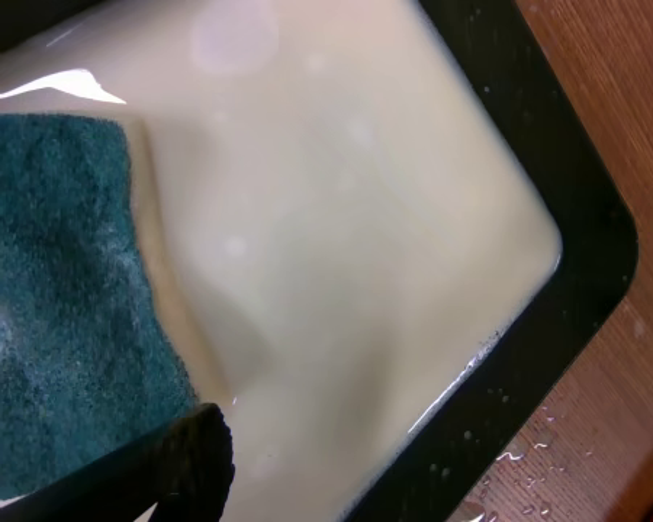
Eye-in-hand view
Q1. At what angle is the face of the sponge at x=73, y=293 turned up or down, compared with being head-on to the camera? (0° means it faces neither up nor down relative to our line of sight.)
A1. 6° down

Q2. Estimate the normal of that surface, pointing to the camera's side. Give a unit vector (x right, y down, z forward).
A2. [0.39, 0.05, -0.92]

